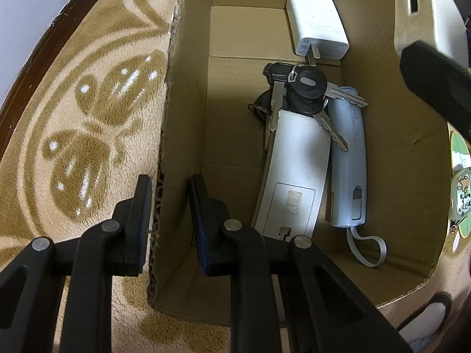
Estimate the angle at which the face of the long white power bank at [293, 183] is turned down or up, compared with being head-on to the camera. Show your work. Normal (right, down, forward): [0.07, 0.00, -1.00]
Result: Down by 2°
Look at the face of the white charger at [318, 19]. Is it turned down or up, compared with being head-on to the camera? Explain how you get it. Normal (right, down, forward): [0.02, -0.09, -1.00]
Result: Up
